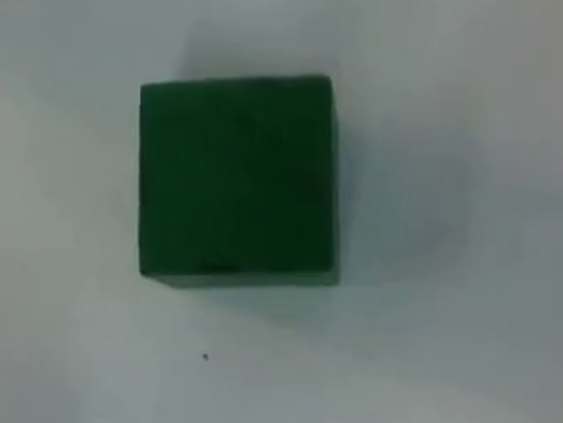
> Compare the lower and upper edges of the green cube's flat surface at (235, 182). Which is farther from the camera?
The upper edge.
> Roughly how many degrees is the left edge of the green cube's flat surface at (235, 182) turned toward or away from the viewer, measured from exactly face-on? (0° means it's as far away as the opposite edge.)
Away from the viewer by 7°.
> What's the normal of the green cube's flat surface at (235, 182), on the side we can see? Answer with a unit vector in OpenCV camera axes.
x=-0.08, y=-0.17, z=-0.98
